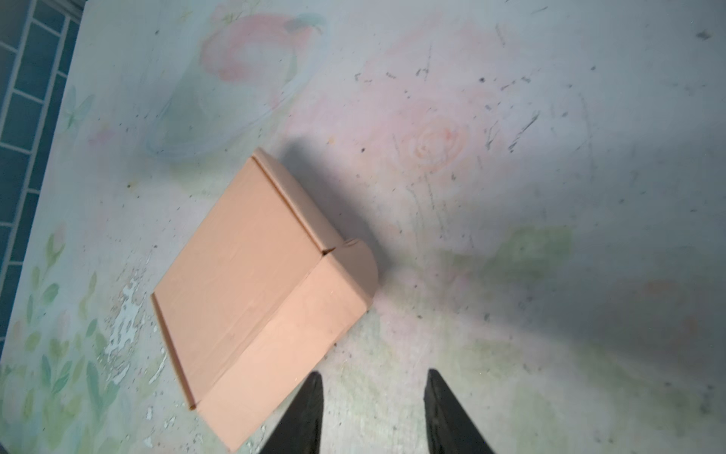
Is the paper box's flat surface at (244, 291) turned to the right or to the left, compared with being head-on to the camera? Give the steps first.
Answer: Normal (right, down, forward): x=-0.39, y=-0.17, z=-0.91
Result: Left.
